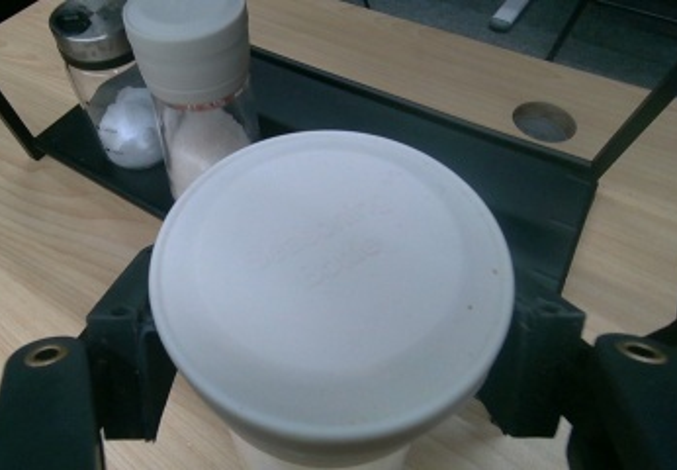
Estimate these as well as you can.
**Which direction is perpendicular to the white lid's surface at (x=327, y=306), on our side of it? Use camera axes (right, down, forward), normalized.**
x=0.06, y=-0.55, z=-0.83

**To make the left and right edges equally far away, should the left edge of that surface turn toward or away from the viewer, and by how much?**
Turn it 3 degrees away from the viewer.

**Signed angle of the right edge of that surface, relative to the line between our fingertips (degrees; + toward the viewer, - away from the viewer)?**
4

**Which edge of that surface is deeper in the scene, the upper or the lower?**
The upper edge.

